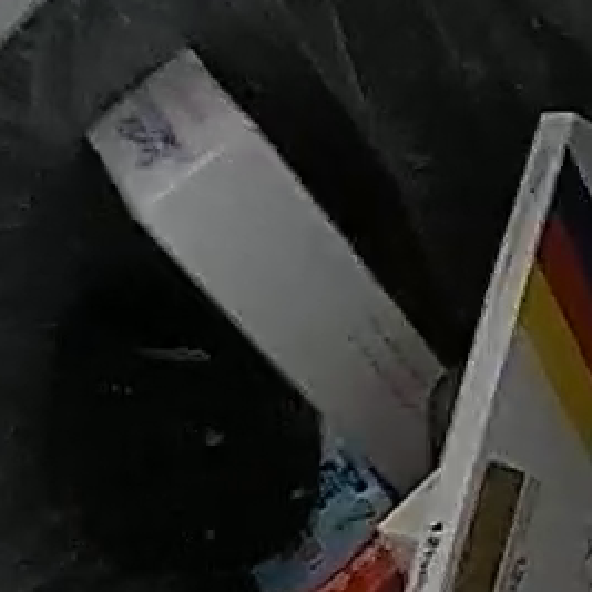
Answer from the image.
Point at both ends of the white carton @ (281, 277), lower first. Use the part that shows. (433, 466) and (132, 88)
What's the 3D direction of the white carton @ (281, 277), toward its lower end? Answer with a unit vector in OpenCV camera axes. [0.56, 0.69, 0.45]
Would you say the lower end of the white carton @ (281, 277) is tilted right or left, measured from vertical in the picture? right
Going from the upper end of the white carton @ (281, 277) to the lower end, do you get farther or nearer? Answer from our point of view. farther
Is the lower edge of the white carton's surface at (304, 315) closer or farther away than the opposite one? farther away
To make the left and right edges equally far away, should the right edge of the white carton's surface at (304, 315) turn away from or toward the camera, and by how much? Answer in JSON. {"turn": "toward", "degrees": 22}
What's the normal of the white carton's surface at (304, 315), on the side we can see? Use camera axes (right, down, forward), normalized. [0.35, 0.30, -0.89]
